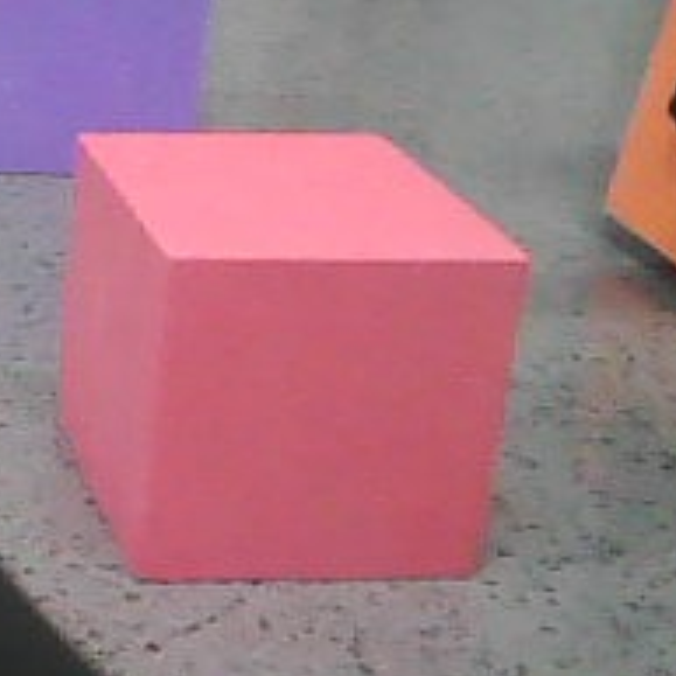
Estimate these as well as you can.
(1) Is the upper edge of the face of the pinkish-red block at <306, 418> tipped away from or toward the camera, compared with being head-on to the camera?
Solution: Toward
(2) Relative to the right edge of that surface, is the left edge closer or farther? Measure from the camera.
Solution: Closer
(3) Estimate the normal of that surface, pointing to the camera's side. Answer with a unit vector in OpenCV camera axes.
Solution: [0.33, 0.44, -0.83]
